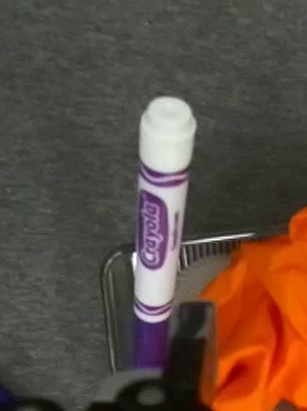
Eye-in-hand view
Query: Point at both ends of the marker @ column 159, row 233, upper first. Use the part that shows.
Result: column 171, row 97 and column 146, row 368
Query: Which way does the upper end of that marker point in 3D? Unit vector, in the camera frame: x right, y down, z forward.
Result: (0.06, -0.69, -0.73)
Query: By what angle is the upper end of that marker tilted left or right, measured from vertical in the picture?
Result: 5° right.
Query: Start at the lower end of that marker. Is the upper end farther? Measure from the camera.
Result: No.
